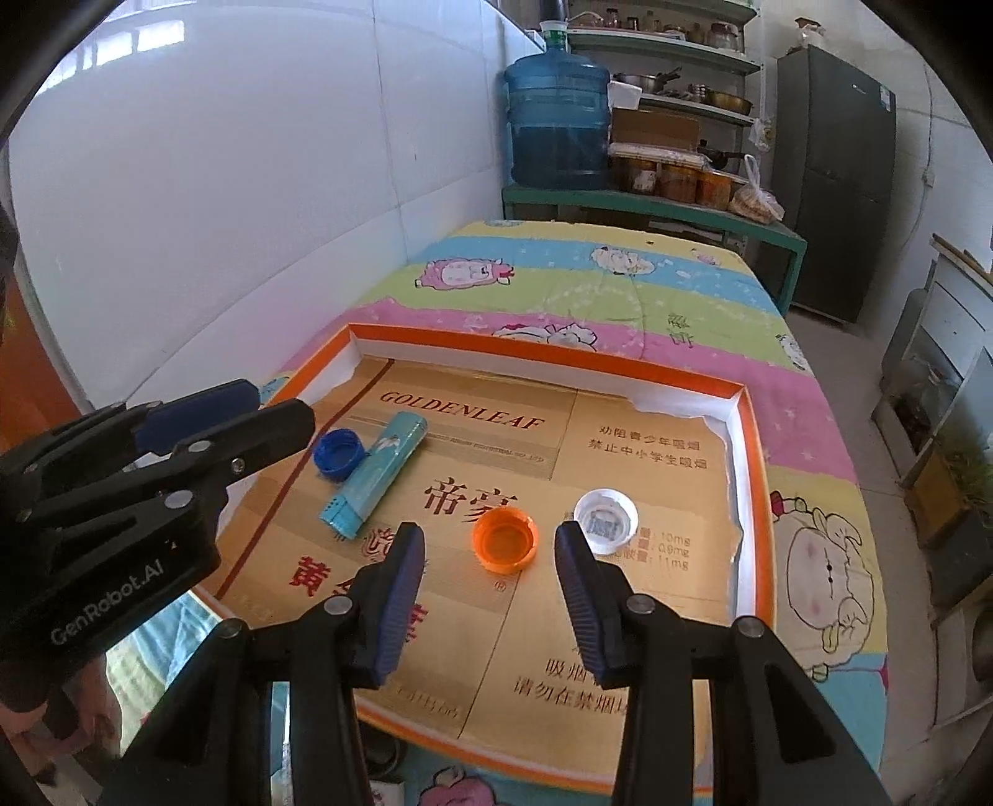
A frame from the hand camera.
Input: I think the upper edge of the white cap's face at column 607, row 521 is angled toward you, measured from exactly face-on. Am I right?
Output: No.
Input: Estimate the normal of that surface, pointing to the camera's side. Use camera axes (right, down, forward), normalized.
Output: x=-0.19, y=-0.63, z=-0.75
